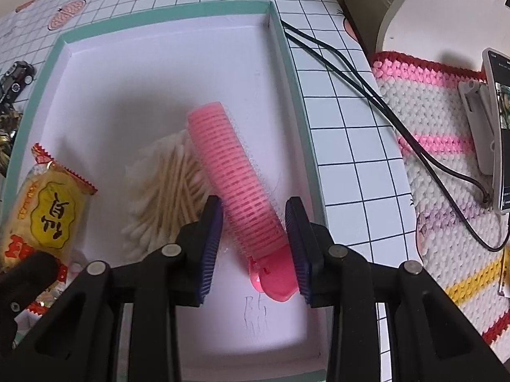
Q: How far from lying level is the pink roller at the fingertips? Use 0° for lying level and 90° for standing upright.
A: 13°.
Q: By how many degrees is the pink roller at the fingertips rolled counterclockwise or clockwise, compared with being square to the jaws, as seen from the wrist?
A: CCW by 27°.
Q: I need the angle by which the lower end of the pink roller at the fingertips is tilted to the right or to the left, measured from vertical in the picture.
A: Right by 24°.
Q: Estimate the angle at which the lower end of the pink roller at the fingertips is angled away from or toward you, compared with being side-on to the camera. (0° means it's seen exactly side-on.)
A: Away by 2°.
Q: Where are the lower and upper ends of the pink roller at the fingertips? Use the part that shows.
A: (290, 298) and (203, 105)
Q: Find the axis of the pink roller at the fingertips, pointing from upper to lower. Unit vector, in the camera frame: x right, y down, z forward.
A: [0.41, 0.91, 0.00]
